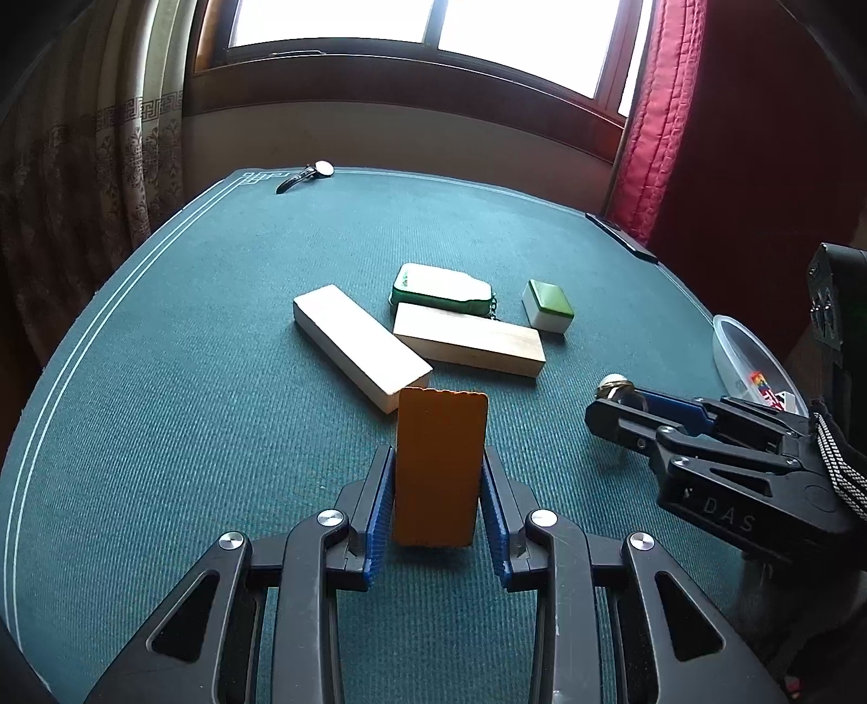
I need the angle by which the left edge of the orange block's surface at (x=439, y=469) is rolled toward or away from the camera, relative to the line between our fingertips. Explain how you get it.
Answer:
Normal (right, down, forward): x=0.02, y=-0.02, z=-1.00
Line between the fingertips: x=1.00, y=0.01, z=0.01
Result: 1 degree toward
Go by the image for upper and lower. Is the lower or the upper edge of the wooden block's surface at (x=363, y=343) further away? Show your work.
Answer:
Normal (right, down, forward): x=0.18, y=-0.71, z=-0.68
Result: upper
